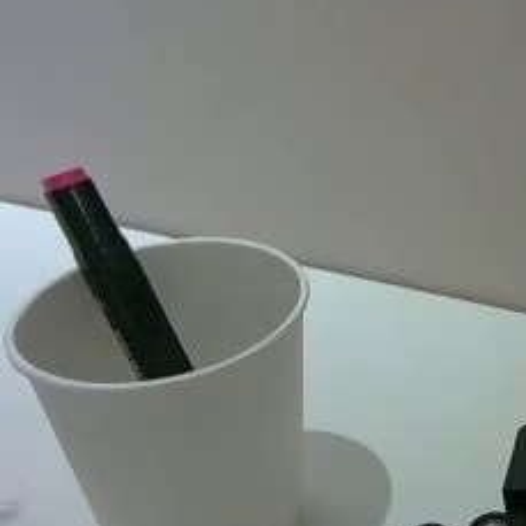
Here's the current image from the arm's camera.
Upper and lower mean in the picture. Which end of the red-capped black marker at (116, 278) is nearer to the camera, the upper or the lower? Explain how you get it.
Ends: upper (60, 172); lower (169, 380)
Axis, lower to upper (right, down, forward): [-0.38, -0.89, -0.24]
Result: the upper end
